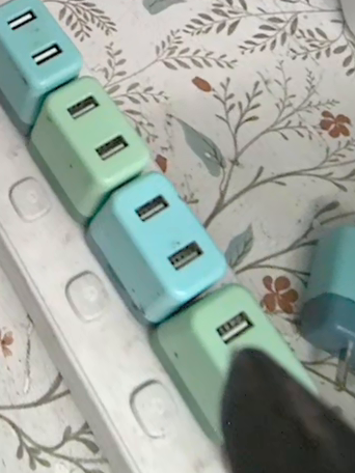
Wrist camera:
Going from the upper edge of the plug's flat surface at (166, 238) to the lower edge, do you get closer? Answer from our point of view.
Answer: Yep.
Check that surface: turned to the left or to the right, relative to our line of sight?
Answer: To the right.
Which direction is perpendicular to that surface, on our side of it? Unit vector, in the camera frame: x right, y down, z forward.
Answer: x=0.30, y=-0.28, z=-0.91
